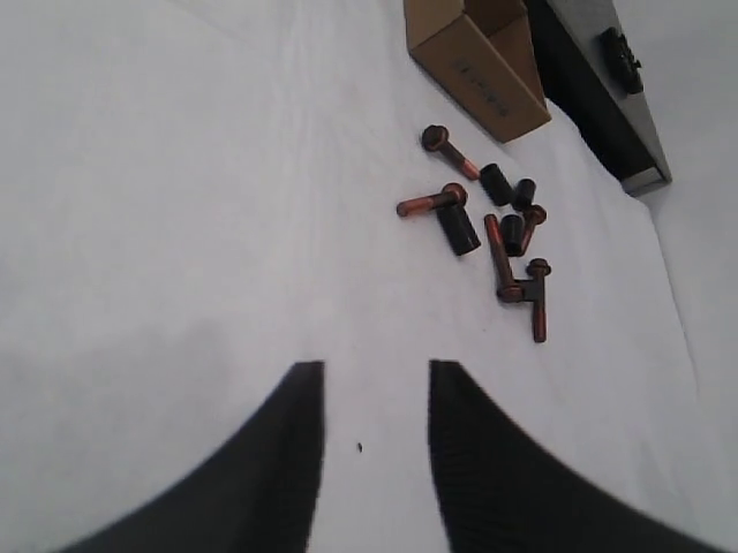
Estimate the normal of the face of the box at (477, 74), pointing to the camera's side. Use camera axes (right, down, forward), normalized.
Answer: [-0.04, 0.85, -0.52]
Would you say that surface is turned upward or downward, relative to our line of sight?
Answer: Downward.
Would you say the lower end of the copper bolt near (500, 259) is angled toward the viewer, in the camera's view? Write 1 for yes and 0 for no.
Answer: 1
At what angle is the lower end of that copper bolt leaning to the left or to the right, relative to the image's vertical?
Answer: To the right by 15°.
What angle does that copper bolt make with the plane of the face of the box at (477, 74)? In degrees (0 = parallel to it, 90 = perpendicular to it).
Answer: 83°.
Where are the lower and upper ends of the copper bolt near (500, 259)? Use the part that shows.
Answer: (512, 303) and (488, 214)
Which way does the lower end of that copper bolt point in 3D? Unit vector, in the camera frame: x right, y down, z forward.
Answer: [0.09, 0.85, -0.52]
